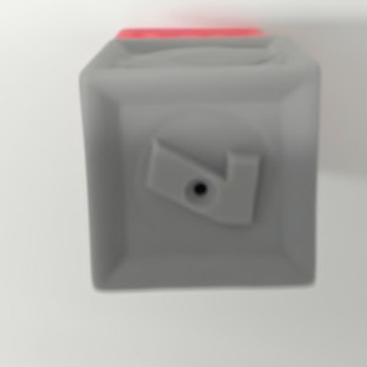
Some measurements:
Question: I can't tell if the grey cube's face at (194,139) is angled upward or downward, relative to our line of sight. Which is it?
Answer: down

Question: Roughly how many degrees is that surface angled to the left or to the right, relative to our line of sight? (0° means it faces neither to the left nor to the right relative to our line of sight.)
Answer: 3 deg left

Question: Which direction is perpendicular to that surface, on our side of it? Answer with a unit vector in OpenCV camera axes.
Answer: x=-0.06, y=0.29, z=-0.95

